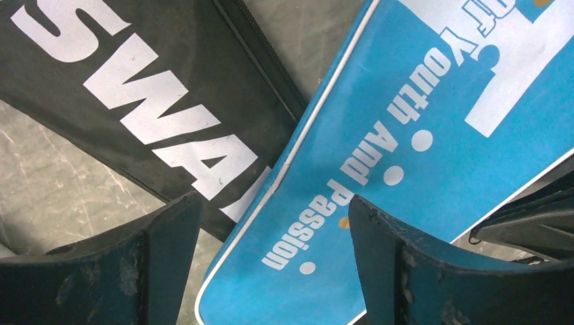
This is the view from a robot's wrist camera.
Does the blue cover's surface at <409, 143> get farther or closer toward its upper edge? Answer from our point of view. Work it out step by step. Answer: Normal (right, down, forward): x=0.10, y=0.33, z=-0.94
Result: Closer.
